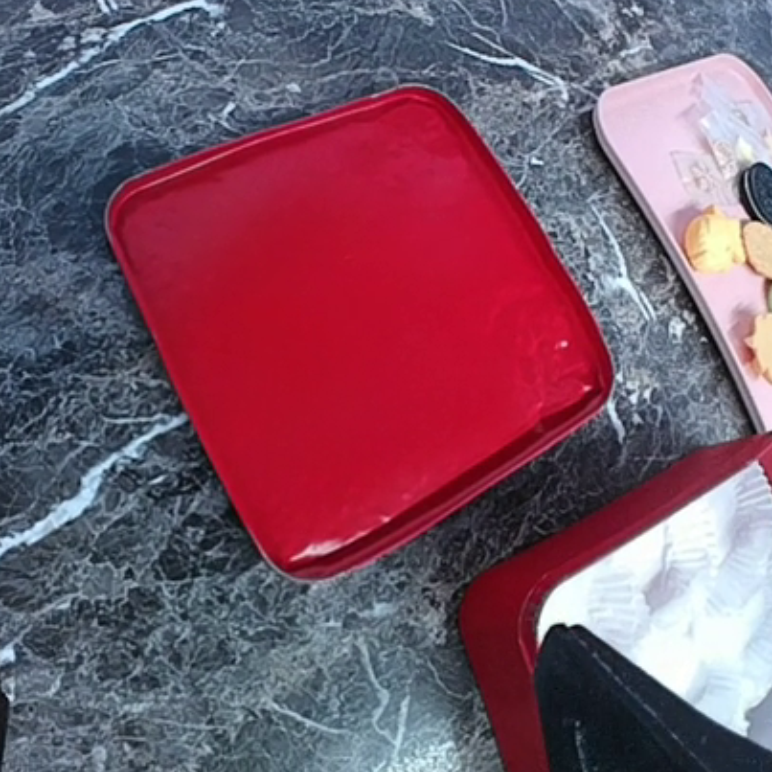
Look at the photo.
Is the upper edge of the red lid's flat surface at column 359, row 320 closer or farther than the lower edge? farther
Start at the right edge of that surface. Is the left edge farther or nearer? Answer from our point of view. nearer
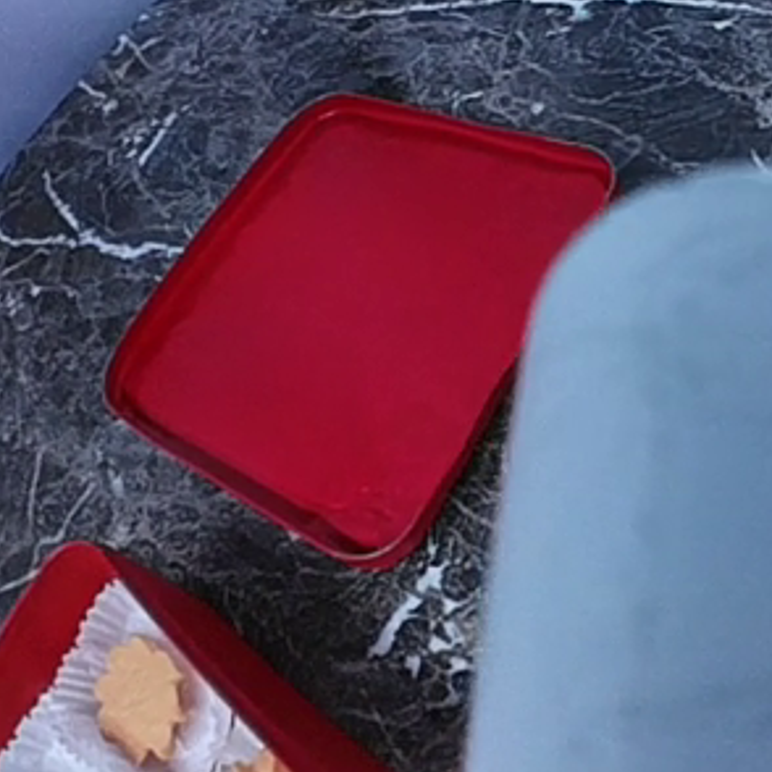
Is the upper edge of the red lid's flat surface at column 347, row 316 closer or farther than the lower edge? farther
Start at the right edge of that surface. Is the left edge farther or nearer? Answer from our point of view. farther
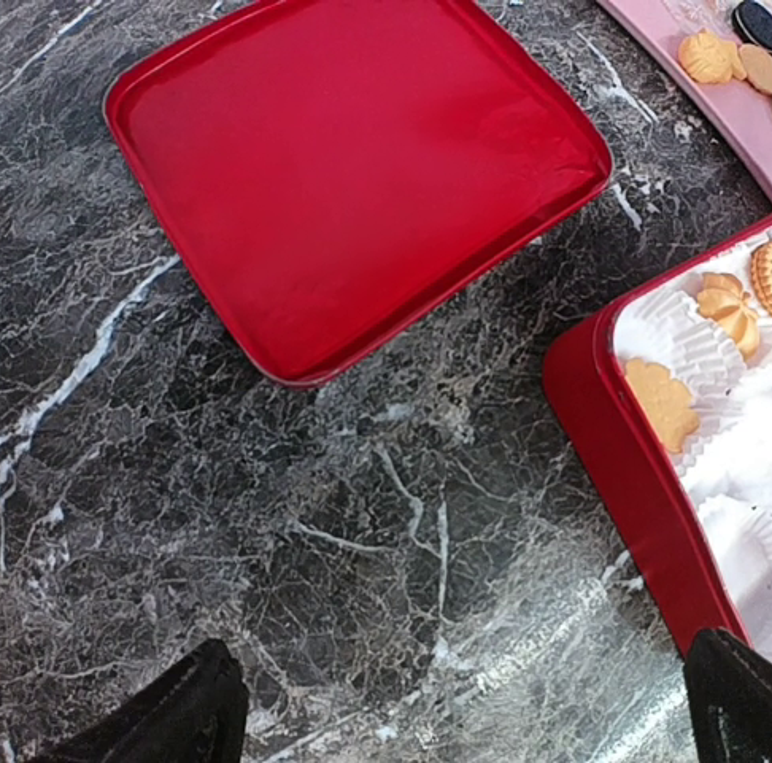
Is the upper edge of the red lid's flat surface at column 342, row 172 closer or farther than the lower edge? farther
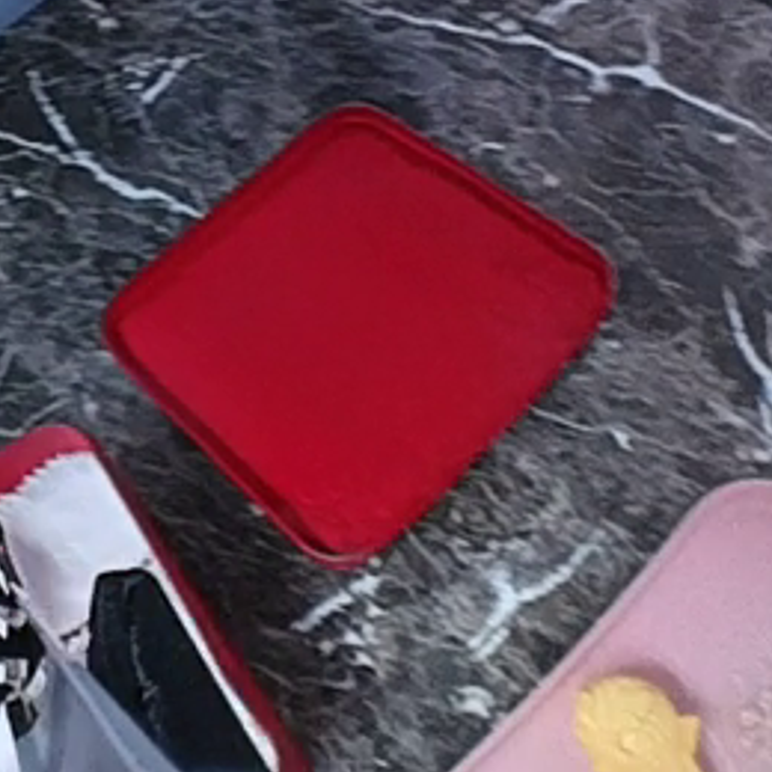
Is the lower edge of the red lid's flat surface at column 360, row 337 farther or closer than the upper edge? closer
